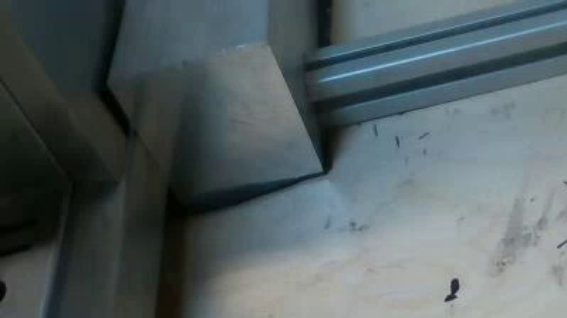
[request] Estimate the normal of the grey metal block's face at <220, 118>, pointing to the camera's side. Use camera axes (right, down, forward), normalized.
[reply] (0.01, 0.62, -0.78)
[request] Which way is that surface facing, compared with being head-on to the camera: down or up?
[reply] Down
